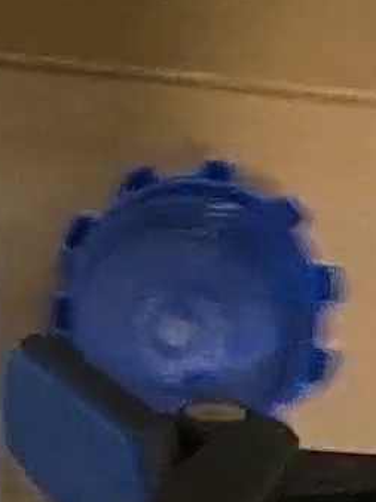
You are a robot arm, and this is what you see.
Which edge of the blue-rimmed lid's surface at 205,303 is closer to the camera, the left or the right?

left

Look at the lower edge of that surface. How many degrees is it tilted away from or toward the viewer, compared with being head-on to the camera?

12 degrees toward

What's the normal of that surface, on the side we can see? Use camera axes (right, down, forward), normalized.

(0.13, -0.25, -0.96)

